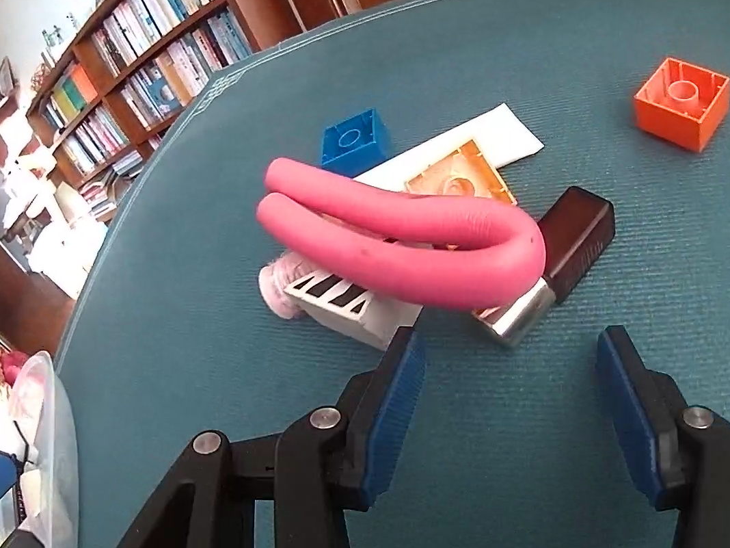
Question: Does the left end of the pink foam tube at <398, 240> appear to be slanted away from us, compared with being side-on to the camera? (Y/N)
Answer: Y

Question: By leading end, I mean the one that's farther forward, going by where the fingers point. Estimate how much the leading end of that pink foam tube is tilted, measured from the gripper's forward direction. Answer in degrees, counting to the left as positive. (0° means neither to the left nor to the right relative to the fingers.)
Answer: 64

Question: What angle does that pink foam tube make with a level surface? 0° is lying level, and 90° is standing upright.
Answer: 2°

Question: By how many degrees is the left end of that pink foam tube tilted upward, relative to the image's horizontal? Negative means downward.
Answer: 16

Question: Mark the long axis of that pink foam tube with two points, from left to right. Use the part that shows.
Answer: <258, 198> and <540, 279>

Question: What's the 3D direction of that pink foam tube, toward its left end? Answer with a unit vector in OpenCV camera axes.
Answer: [-0.72, -0.26, 0.65]

